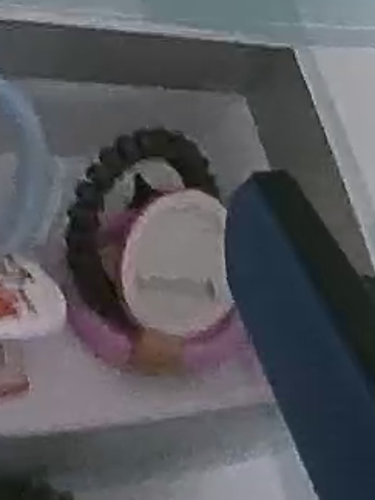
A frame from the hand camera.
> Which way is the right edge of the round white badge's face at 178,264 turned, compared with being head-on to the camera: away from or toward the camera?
away
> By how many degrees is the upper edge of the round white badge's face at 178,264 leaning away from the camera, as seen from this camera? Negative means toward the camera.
-4
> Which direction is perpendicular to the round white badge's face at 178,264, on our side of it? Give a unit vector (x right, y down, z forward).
[0.58, 0.04, -0.81]
